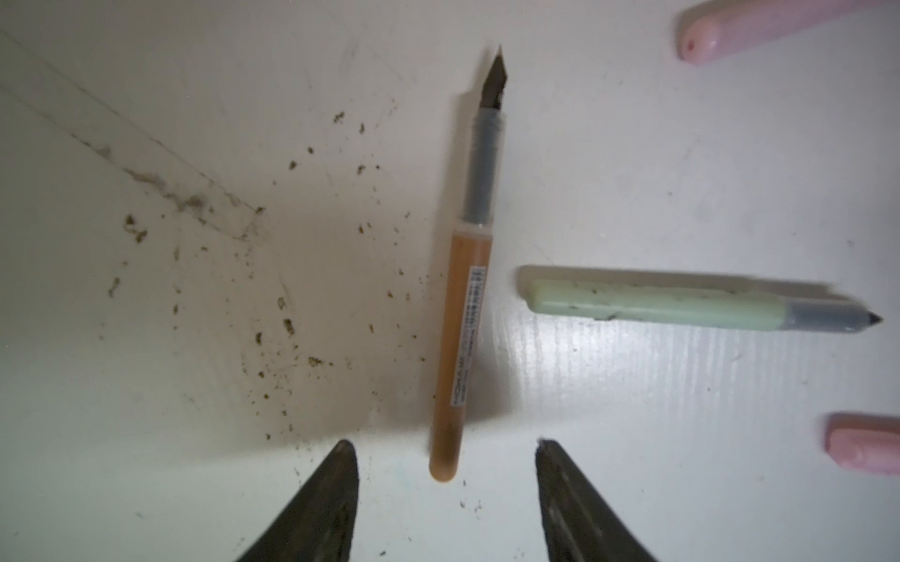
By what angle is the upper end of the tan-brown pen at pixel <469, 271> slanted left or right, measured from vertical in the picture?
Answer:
8° right
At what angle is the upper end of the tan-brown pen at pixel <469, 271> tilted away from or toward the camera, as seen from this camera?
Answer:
15° toward
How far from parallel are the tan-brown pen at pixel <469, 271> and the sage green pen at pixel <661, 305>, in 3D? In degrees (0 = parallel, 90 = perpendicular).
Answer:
87°
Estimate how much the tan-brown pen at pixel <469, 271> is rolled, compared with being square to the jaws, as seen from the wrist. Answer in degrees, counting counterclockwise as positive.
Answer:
-8
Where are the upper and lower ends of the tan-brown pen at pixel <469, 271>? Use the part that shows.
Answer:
<499, 51> and <439, 481>
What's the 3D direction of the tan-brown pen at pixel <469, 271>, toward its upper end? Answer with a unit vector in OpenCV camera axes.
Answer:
x=0.13, y=-0.97, z=-0.22
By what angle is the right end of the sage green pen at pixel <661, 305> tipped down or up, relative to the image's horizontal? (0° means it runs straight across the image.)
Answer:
4° down
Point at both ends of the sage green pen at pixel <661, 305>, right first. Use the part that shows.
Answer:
<882, 320> and <527, 296>
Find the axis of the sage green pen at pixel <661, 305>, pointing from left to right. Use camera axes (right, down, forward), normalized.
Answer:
x=1.00, y=0.07, z=0.04
